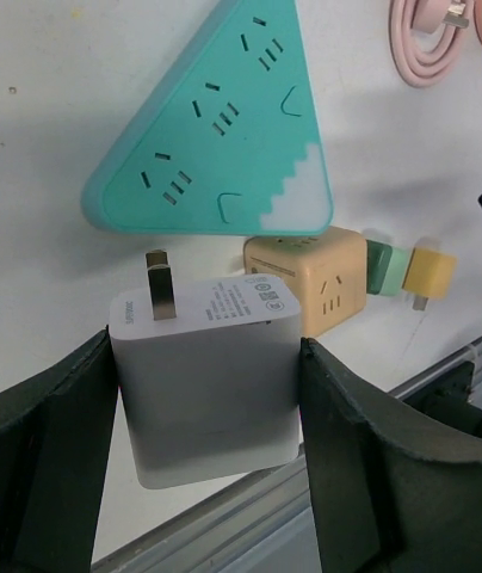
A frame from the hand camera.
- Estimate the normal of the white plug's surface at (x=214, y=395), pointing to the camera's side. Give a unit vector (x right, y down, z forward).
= (0.20, 0.40, -0.90)
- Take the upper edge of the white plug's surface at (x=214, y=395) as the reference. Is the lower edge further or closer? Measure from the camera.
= Further.
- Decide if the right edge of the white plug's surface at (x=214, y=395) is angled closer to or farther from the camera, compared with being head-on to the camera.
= Farther.
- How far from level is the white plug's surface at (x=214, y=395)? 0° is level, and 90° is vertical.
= 28 degrees.
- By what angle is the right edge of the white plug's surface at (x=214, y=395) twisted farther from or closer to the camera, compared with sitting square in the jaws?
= Farther by 11 degrees.
